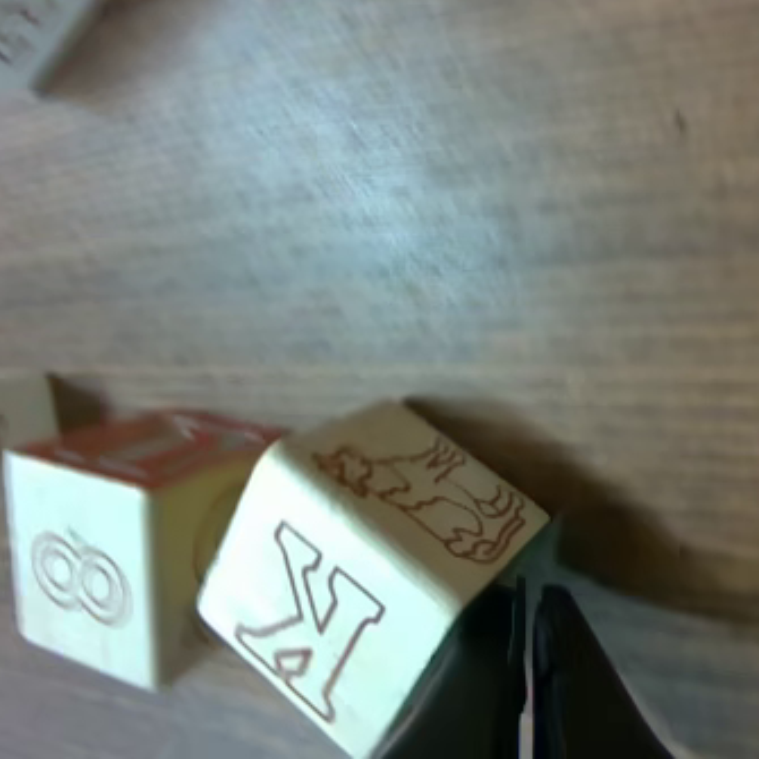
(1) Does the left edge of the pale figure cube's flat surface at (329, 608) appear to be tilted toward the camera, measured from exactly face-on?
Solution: No.
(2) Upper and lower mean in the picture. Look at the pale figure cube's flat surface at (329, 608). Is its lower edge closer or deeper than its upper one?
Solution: Deeper.
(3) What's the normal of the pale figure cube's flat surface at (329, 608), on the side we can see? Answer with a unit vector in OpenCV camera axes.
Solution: [-0.54, 0.13, -0.83]
